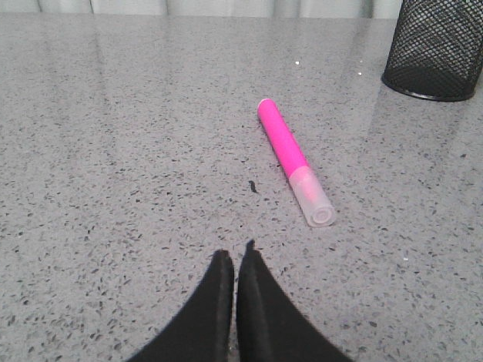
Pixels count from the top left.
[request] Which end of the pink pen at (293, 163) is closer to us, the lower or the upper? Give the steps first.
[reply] Ends: lower (325, 226); upper (261, 100)
Axis, upper to lower (right, down, forward): (0.20, 0.64, -0.74)
Result: the lower end
